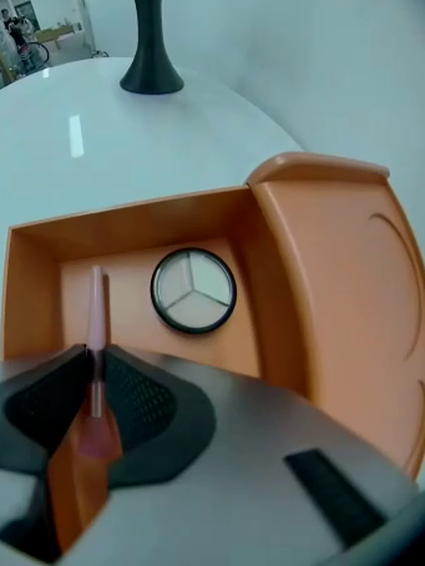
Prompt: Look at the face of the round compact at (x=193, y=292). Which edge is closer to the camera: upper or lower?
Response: The lower edge.

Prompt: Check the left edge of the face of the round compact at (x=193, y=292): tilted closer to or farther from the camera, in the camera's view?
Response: Closer to the camera.

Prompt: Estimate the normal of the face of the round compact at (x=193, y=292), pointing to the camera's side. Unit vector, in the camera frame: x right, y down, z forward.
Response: (0.33, -0.24, -0.92)

